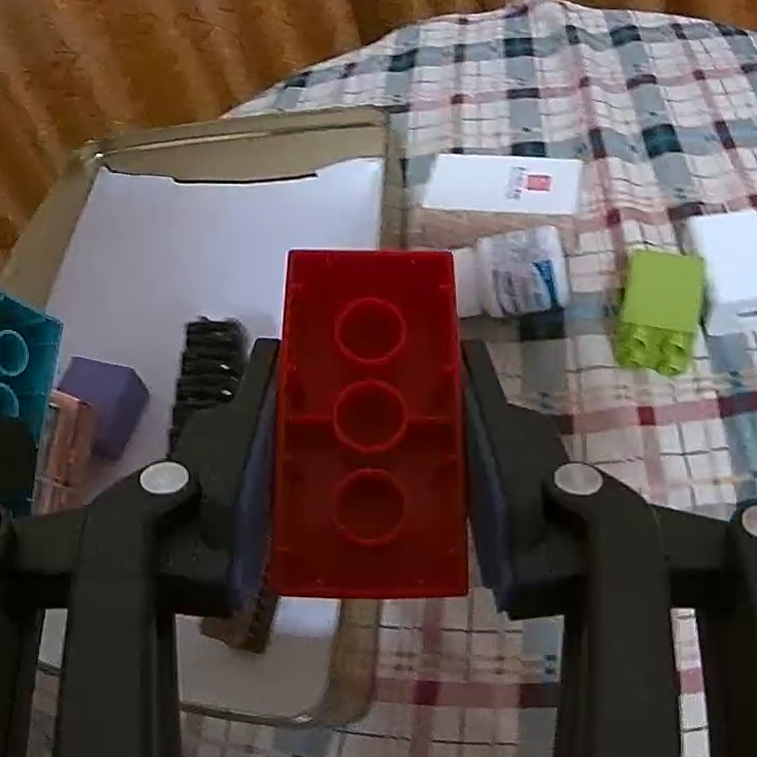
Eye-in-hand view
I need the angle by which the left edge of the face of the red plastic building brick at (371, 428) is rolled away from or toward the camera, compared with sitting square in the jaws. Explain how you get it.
Normal (right, down, forward): [-0.01, -0.22, -0.97]
Line between the fingertips: [1.00, 0.00, 0.03]
Result: 2° away from the camera
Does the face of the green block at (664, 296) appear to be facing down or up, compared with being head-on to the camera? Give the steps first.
Normal (right, down, forward): [-0.24, -0.49, -0.84]
Result: Up
